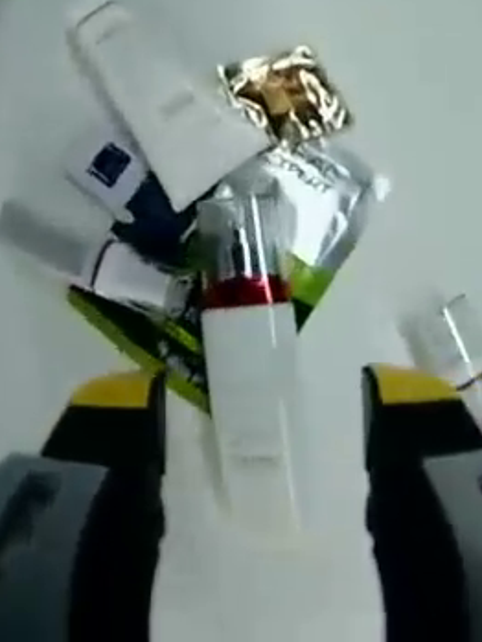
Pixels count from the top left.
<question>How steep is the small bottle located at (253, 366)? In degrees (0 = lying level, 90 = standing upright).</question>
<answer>1°.</answer>
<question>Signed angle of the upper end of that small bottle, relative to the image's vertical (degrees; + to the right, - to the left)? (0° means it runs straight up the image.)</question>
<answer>-4</answer>
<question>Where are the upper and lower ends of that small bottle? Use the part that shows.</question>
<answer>(242, 189) and (267, 538)</answer>
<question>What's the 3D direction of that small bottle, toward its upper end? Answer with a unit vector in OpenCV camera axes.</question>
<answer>x=-0.06, y=-1.00, z=0.01</answer>
